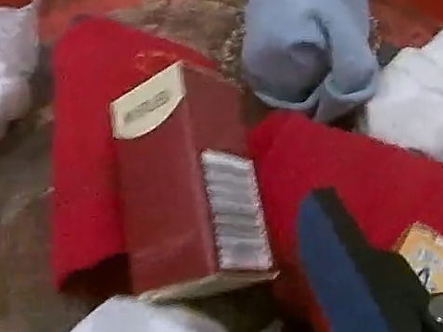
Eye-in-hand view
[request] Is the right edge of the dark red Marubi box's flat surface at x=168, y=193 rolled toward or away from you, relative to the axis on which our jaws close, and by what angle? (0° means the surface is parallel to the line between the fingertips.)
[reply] 41 degrees toward
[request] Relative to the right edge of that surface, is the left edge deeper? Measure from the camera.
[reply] Yes
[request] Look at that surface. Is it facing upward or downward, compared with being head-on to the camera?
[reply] Up
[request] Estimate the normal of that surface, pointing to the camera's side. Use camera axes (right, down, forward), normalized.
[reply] [-0.53, -0.17, -0.83]
